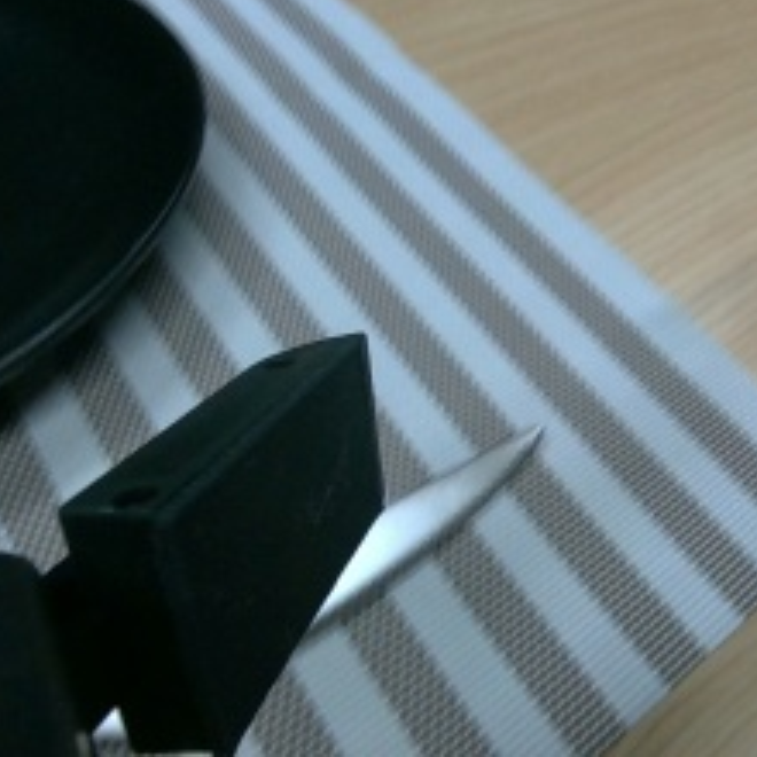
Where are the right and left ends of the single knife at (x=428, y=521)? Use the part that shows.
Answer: (x=539, y=428) and (x=301, y=627)
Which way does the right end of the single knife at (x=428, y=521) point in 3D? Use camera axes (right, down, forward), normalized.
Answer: x=0.79, y=-0.58, z=0.21
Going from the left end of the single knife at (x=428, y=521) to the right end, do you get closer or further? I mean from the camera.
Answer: Further.
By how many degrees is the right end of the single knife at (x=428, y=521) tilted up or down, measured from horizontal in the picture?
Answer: 40 degrees up.
